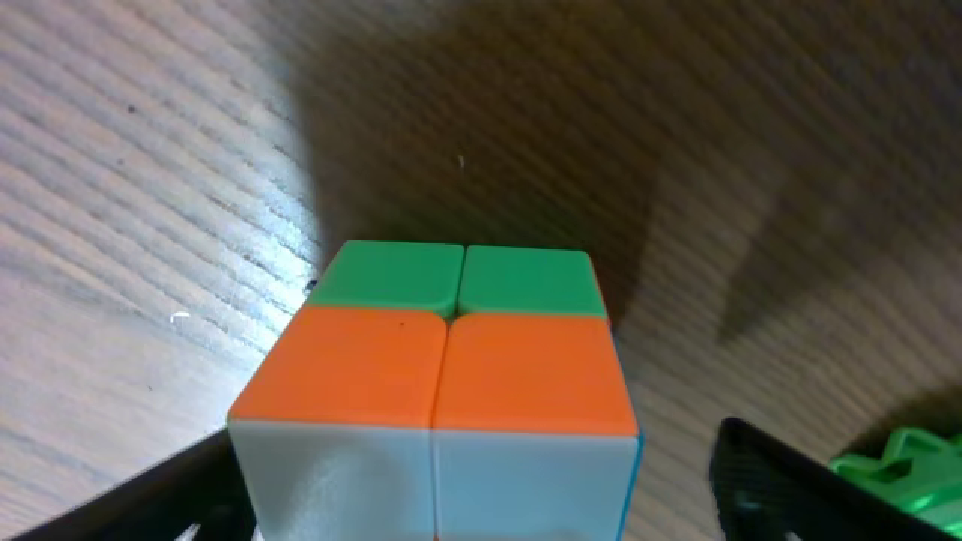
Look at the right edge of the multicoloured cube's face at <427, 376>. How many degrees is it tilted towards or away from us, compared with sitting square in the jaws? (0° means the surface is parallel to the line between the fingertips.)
Towards us by 1°.
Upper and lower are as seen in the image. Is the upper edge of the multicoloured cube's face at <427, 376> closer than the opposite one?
No.
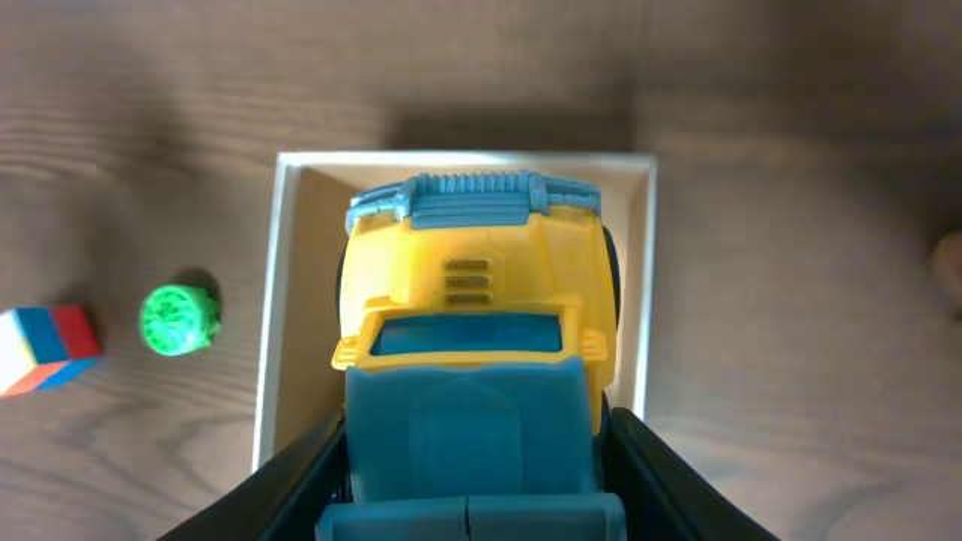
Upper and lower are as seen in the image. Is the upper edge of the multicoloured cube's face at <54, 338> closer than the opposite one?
No.
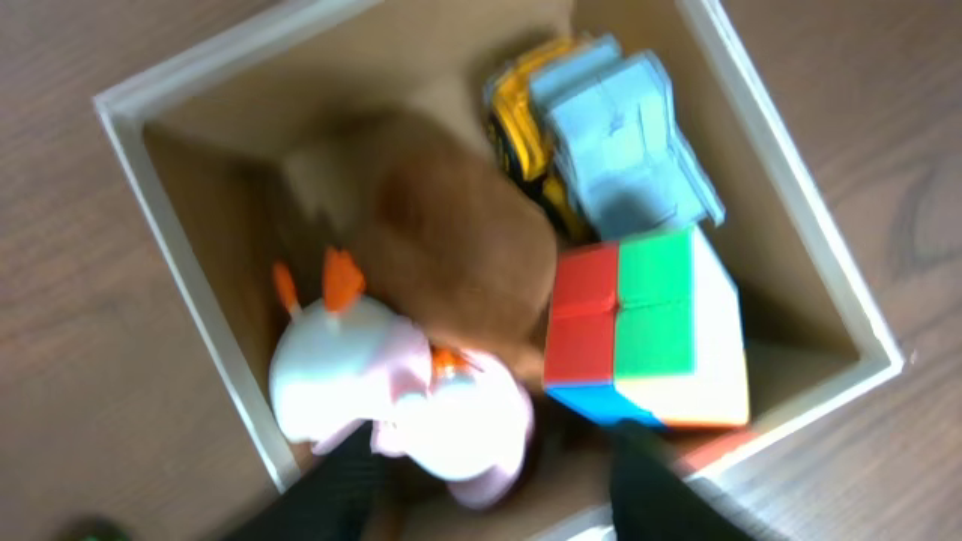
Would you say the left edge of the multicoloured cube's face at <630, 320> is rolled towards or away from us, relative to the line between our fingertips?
Away from us.
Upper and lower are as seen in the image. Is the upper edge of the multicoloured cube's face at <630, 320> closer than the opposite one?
No.
